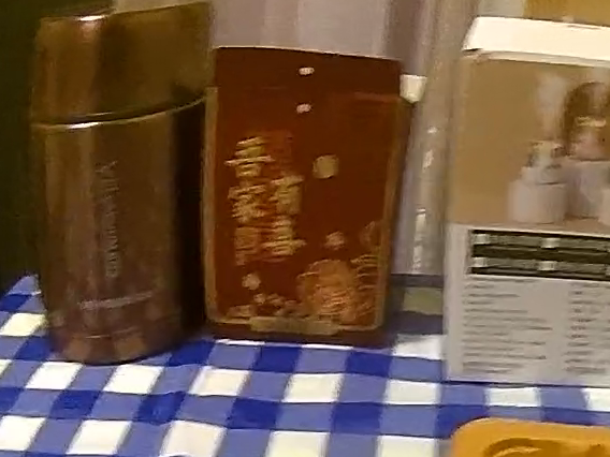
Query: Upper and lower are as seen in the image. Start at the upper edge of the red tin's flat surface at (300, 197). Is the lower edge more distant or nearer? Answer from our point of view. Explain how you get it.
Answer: Normal (right, down, forward): (-0.19, 0.35, -0.92)
Result: more distant
